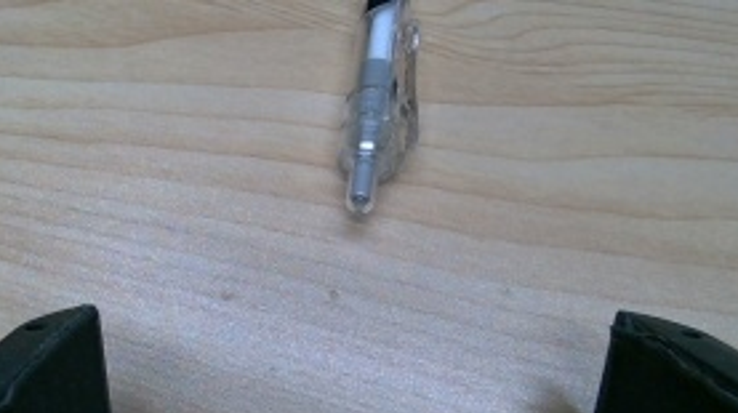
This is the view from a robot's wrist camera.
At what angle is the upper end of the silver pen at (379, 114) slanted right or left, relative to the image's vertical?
9 deg right

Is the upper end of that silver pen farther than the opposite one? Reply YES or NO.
YES

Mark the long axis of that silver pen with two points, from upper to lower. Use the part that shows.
(398, 0) and (362, 215)

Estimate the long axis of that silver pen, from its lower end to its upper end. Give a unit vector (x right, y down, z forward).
[0.12, -0.81, 0.58]

